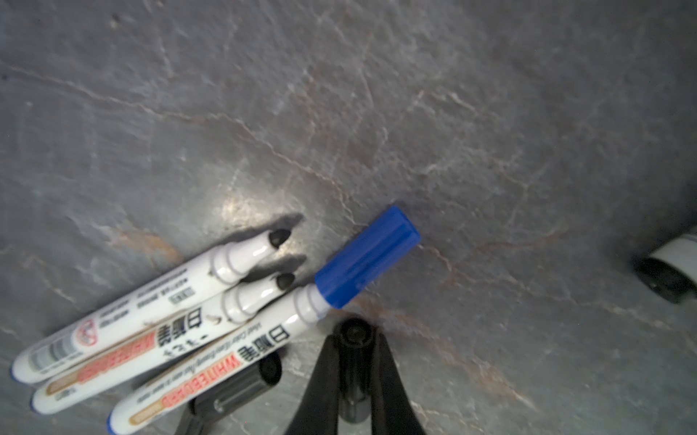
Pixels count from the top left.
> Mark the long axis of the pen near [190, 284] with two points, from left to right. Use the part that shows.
[13, 377] and [290, 232]
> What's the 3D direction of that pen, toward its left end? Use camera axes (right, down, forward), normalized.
(-0.89, 0.43, 0.16)
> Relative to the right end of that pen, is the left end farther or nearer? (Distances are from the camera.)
Farther.
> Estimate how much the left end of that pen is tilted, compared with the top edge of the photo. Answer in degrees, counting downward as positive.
28
